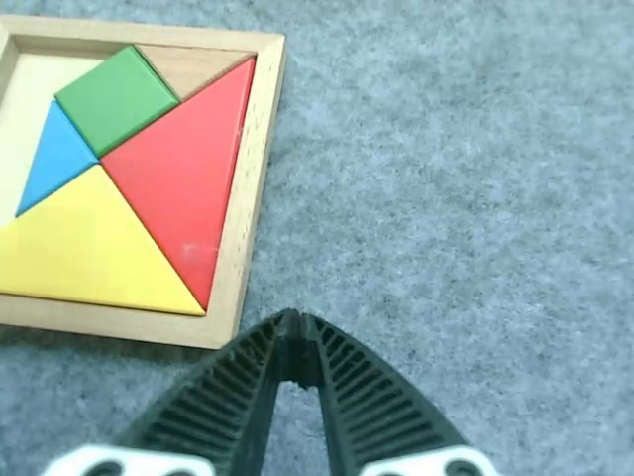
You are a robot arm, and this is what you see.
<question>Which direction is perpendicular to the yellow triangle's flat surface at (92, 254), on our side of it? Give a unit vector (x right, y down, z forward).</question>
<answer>(-0.05, -0.27, -0.96)</answer>
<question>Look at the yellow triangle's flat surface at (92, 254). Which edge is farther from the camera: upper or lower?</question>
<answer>Upper</answer>
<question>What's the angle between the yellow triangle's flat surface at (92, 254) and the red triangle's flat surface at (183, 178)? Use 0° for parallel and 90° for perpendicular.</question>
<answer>1°</answer>
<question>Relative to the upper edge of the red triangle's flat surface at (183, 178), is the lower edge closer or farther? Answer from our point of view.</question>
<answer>Closer</answer>
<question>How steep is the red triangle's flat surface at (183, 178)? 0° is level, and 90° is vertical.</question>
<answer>1°</answer>
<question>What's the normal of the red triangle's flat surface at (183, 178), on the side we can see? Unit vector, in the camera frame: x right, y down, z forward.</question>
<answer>(-0.04, -0.28, -0.96)</answer>
